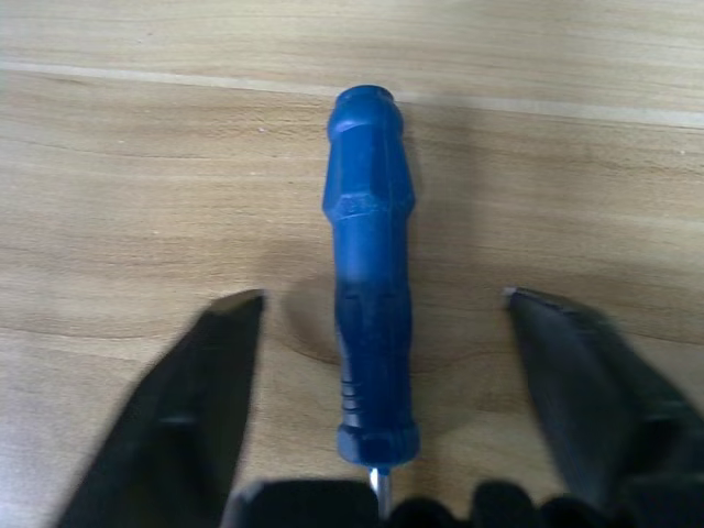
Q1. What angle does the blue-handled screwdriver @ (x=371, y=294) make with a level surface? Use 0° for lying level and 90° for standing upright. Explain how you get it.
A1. Ends: upper (x=363, y=86); lower (x=380, y=516)
Axis, lower to upper (right, down, forward): (-0.03, -0.98, 0.17)
Up: (-0.09, -0.23, -0.97)
Result: 4°

